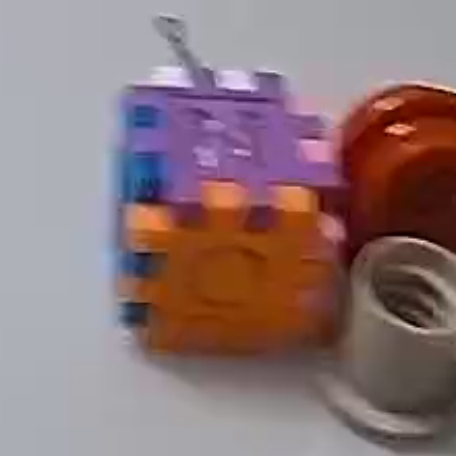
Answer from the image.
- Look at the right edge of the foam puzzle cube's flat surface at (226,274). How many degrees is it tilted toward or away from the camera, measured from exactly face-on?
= 4 degrees away from the camera
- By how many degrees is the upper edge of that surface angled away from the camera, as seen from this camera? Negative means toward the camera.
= -43
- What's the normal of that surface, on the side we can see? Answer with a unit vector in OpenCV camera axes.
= x=0.06, y=0.65, z=-0.76
